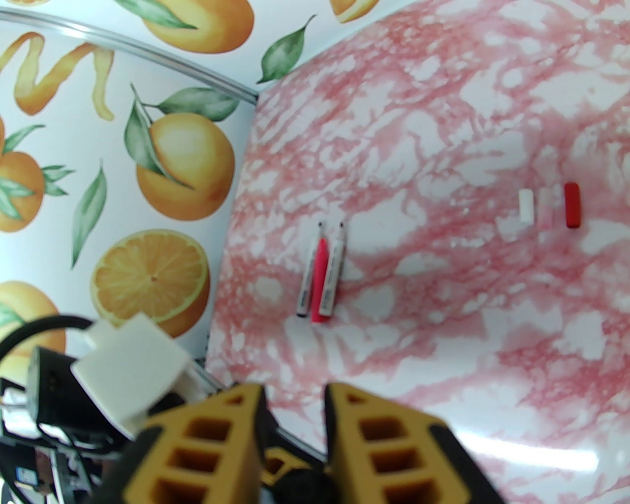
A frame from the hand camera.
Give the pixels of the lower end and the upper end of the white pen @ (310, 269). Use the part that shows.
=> (300, 316) and (319, 221)
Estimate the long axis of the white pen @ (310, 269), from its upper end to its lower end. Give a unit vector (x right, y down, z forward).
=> x=-0.19, y=0.96, z=-0.22
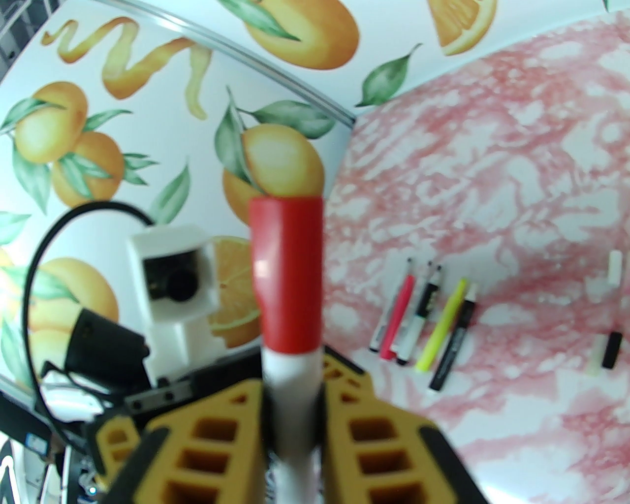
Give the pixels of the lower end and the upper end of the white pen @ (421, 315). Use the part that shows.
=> (399, 364) and (440, 265)
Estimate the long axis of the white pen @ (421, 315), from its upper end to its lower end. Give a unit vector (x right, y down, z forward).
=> x=-0.41, y=0.90, z=-0.14
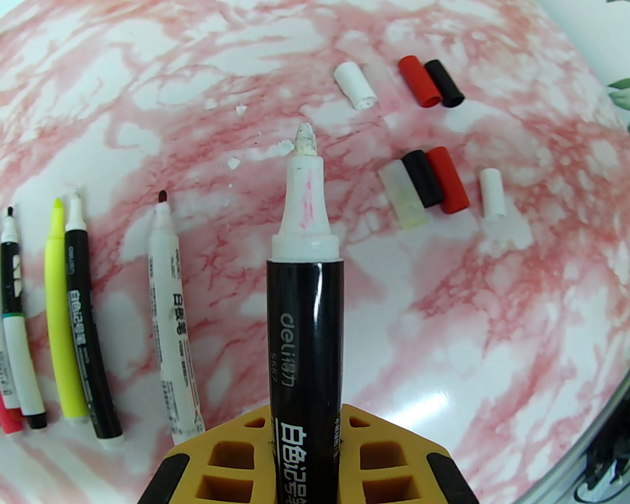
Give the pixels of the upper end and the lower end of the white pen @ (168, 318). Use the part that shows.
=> (162, 190) and (190, 443)
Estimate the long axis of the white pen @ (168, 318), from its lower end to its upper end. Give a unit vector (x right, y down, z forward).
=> x=-0.16, y=-0.96, z=0.23
